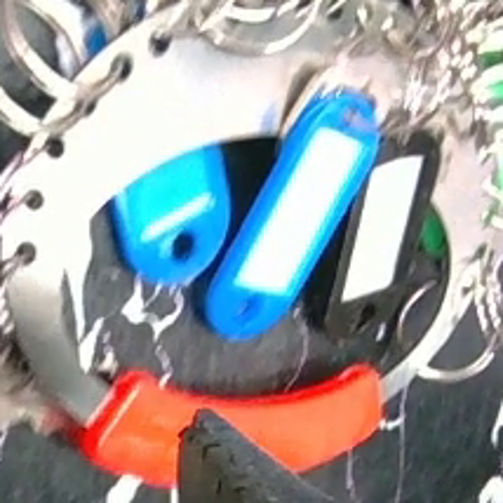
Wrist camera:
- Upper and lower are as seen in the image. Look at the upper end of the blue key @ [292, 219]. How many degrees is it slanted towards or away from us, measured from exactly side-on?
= Towards by 4°
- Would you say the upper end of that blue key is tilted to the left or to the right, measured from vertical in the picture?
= Right
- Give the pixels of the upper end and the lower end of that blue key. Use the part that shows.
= [361, 94] and [227, 339]
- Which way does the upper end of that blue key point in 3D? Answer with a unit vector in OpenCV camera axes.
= x=0.46, y=-0.88, z=-0.11
